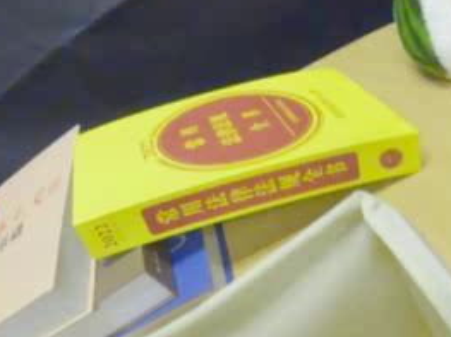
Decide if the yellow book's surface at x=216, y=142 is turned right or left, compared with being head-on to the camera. Left
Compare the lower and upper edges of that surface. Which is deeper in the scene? Upper
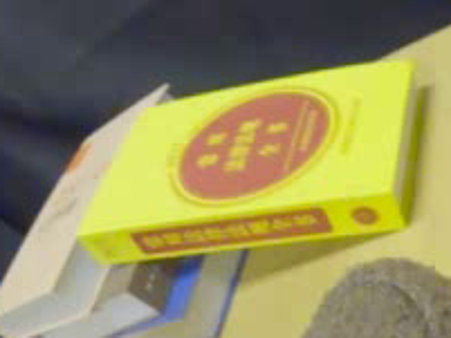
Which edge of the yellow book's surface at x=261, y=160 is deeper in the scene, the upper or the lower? Upper
